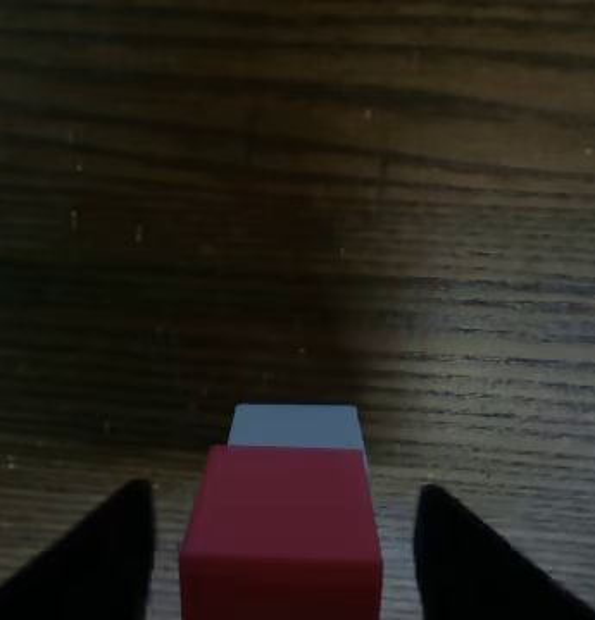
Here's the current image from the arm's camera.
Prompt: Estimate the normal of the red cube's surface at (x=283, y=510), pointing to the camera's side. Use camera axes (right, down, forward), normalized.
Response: [0.04, -0.94, -0.35]

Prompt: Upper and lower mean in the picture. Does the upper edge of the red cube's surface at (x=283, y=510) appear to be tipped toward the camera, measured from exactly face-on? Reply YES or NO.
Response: NO

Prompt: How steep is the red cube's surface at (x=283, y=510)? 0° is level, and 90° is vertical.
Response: 85 deg

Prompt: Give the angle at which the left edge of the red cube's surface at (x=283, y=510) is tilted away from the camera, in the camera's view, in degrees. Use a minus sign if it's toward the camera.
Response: -3

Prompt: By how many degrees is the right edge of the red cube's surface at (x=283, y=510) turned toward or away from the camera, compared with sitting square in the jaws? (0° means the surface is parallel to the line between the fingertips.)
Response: away from the camera by 2 deg

